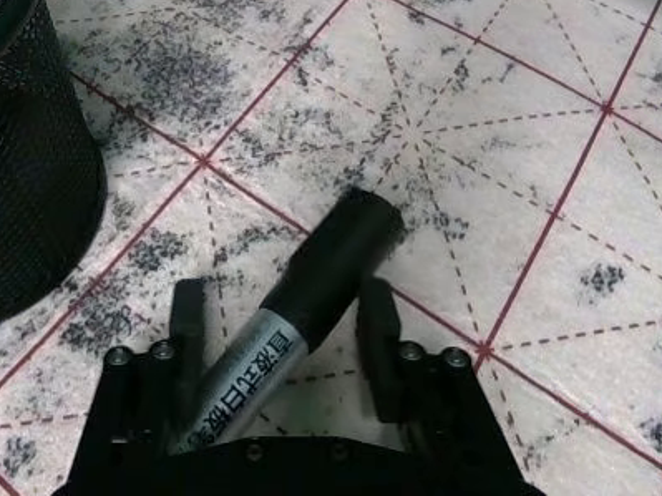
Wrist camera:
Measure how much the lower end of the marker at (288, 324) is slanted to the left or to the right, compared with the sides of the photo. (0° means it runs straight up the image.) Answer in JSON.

{"direction": "left", "degrees": 38}

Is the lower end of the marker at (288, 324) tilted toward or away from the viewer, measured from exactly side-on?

Toward

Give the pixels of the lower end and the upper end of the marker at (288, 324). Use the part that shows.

(182, 460) and (384, 199)

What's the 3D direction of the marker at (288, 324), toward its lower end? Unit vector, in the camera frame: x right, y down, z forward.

[-0.57, 0.71, -0.42]

